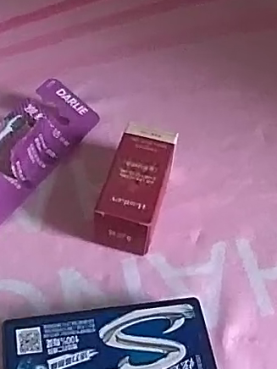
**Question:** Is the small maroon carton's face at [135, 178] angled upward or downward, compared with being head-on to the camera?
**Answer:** Up.

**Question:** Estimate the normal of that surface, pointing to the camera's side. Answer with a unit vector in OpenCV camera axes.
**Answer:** x=0.06, y=-0.64, z=-0.76

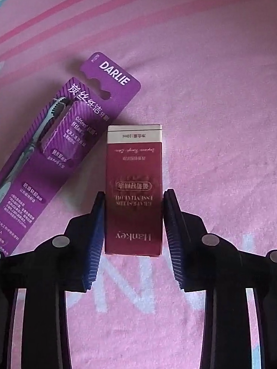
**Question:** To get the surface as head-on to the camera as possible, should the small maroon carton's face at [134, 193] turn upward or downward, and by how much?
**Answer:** 0°.

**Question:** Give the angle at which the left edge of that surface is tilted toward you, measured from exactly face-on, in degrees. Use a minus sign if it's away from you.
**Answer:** -7

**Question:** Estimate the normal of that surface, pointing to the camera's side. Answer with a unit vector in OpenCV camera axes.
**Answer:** x=-0.11, y=-0.04, z=-0.99

